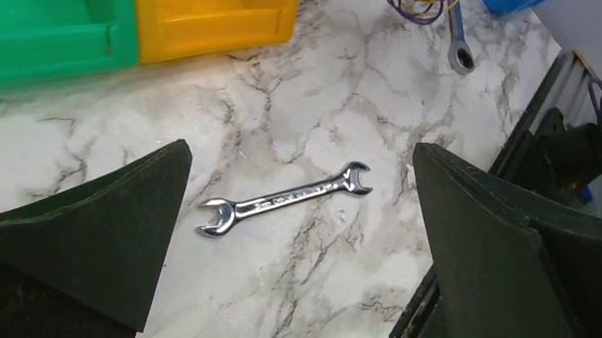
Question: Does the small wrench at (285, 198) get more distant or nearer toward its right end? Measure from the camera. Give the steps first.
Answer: Ends: right (371, 174); left (194, 223)
Axis, left to right (right, down, forward): [0.82, -0.19, 0.54]
Result: More distant

